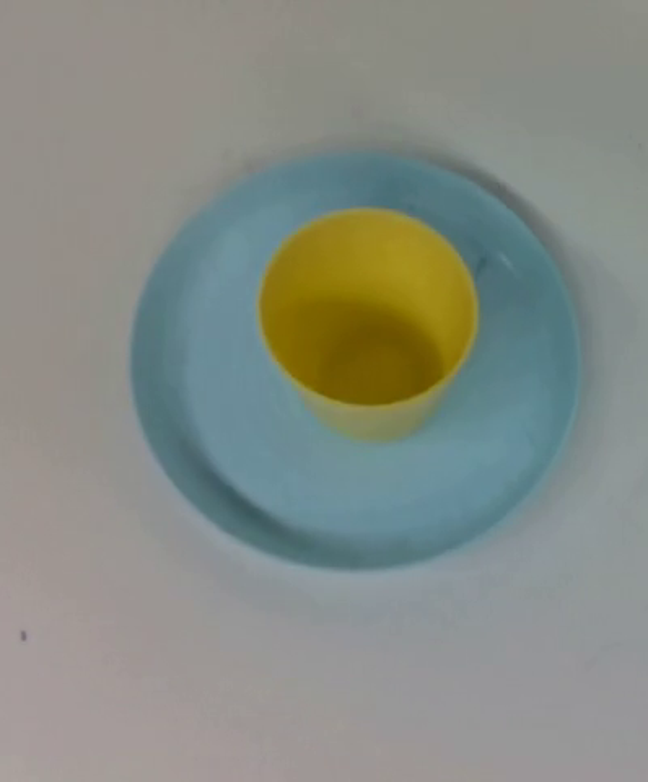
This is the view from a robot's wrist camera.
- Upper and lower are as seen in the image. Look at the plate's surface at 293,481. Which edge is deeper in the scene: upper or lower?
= The upper edge.
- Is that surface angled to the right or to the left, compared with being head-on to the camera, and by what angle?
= To the left by 5 degrees.
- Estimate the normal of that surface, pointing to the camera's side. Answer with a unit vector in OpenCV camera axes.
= (-0.06, -0.27, -0.96)
